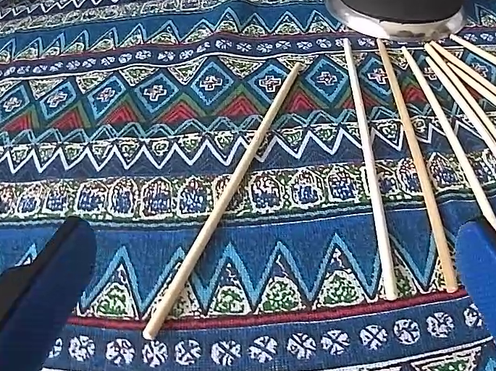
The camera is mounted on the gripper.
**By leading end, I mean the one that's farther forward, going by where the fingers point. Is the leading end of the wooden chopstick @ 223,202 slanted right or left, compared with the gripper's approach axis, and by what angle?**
22 degrees right

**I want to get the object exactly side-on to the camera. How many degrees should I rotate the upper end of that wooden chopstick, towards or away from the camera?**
turn it 36 degrees towards the camera

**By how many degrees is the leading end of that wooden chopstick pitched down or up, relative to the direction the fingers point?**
25 degrees up

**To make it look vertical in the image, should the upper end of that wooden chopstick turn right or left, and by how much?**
turn it 29 degrees left

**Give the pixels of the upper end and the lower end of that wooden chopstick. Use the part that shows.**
299,63 and 147,339

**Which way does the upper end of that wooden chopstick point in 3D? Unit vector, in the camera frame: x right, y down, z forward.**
[0.38, -0.73, 0.57]

